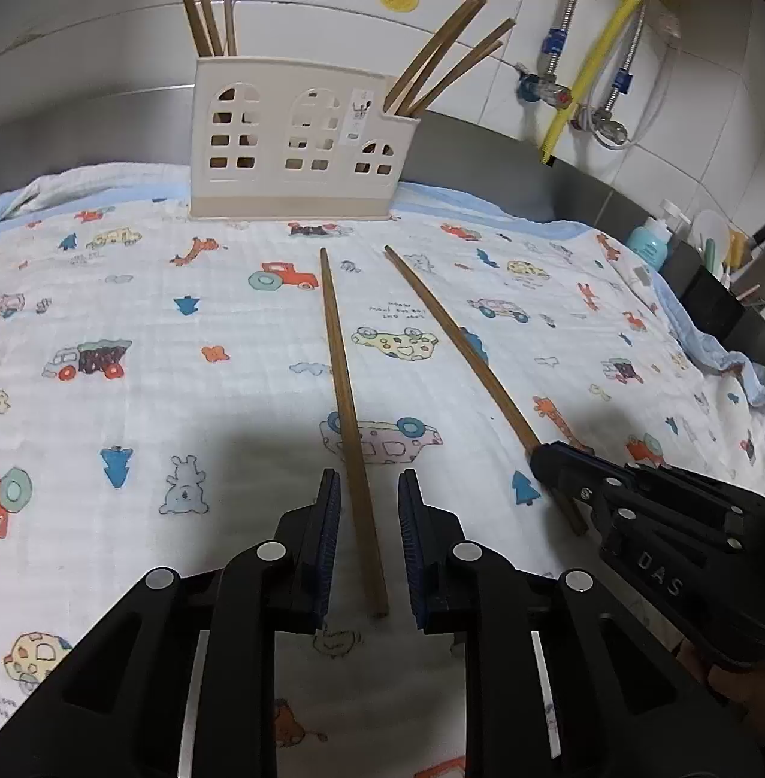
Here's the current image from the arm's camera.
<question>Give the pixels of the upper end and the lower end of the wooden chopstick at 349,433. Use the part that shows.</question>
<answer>323,248 and 380,616</answer>
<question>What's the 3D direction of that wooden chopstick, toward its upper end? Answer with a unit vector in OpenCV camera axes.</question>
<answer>x=-0.18, y=-0.77, z=0.61</answer>
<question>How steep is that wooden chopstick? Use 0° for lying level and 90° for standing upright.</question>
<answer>0 degrees</answer>
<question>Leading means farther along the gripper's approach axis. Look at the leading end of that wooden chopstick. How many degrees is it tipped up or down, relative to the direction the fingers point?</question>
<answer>36 degrees up</answer>
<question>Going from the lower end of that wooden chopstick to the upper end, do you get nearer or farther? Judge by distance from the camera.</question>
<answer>Farther</answer>
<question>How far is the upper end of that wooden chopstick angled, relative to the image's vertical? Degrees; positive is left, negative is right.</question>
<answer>9</answer>
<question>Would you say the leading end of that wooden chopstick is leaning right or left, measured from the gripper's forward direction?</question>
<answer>Left</answer>
